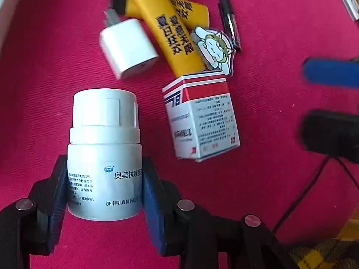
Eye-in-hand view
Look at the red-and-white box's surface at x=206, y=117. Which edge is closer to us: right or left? left
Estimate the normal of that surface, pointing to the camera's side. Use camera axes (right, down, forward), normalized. (0.45, -0.05, -0.89)
